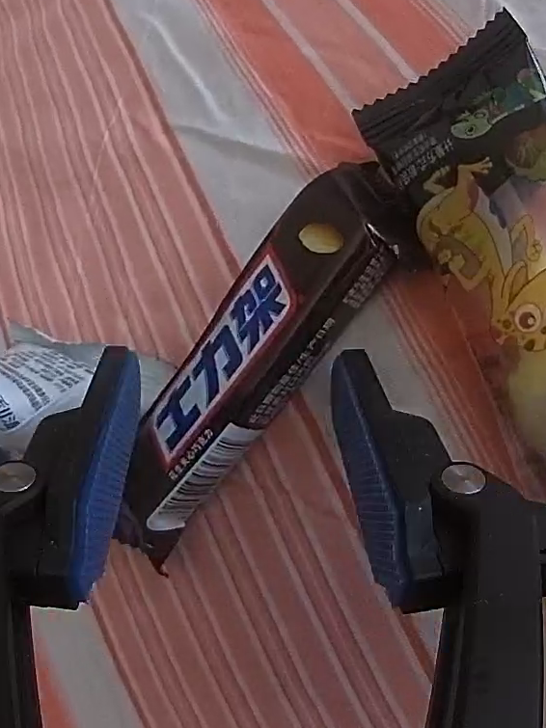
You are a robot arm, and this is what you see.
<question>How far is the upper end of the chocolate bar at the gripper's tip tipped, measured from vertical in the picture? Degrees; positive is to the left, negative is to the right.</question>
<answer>-36</answer>
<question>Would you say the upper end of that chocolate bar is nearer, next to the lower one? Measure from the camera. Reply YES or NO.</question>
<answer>YES</answer>
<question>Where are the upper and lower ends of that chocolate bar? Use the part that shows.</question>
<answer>(380, 167) and (116, 536)</answer>
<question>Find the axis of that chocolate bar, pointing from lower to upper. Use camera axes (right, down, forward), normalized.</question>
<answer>x=0.57, y=-0.80, z=-0.22</answer>
